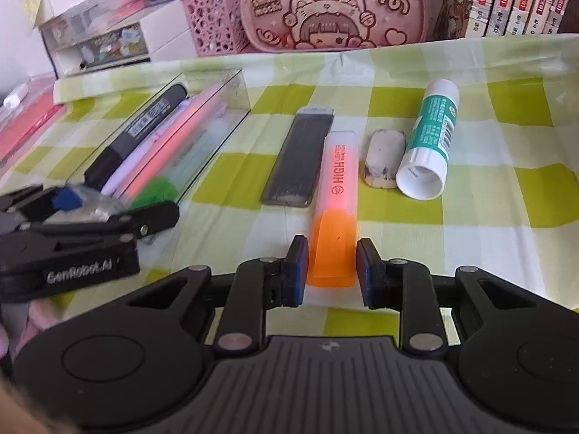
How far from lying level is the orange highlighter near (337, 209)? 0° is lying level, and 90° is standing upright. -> 14°
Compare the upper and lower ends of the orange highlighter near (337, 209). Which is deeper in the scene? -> upper
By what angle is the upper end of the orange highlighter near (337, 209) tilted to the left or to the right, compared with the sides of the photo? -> right by 5°
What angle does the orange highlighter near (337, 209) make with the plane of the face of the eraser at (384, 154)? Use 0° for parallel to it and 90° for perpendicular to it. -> 15°
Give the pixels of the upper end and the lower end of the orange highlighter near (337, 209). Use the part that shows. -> (343, 130) and (330, 288)
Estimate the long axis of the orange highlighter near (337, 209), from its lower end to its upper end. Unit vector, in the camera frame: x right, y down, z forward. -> (0.17, -0.59, 0.79)
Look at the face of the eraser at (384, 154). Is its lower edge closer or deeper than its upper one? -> closer
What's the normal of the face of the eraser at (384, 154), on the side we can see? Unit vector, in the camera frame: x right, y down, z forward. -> (-0.19, -0.63, -0.75)
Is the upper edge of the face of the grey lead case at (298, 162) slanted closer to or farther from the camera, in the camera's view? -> farther
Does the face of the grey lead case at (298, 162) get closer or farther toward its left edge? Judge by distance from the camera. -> farther
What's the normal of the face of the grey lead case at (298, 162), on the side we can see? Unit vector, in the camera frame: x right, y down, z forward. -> (-0.21, -0.62, -0.76)
